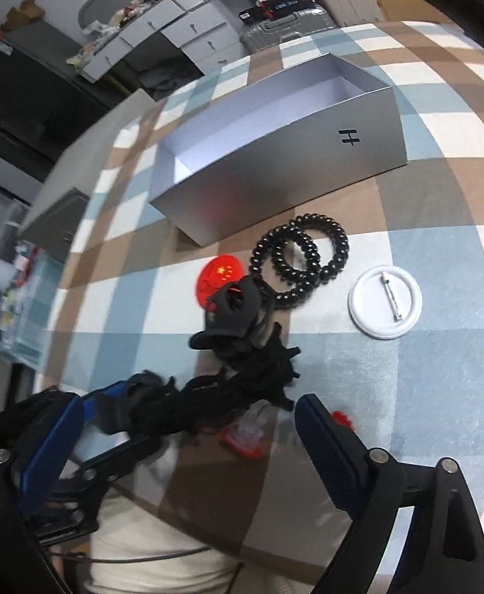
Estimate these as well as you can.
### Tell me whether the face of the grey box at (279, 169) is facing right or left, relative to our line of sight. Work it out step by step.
Normal (right, down, forward): (0.09, 0.86, -0.51)
Result: right

